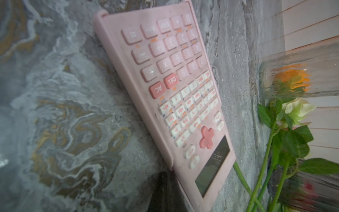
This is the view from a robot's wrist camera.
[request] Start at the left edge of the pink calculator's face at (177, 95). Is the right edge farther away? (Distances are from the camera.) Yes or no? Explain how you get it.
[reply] Normal (right, down, forward): [0.61, -0.02, -0.80]
Result: yes
